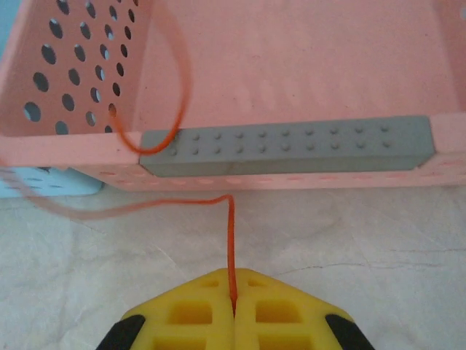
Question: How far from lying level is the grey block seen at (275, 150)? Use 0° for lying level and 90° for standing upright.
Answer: 0°

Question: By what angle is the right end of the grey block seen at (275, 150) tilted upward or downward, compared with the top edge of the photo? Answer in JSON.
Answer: {"direction": "up", "degrees": 4}

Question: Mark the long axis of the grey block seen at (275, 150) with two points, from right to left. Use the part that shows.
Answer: (434, 140) and (139, 159)

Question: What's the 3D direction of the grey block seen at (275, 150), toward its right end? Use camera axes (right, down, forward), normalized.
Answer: [0.98, -0.05, -0.18]

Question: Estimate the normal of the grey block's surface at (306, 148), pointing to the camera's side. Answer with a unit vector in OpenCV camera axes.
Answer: [-0.18, -0.07, -0.98]

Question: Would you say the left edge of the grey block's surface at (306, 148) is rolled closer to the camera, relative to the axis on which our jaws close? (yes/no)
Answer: no

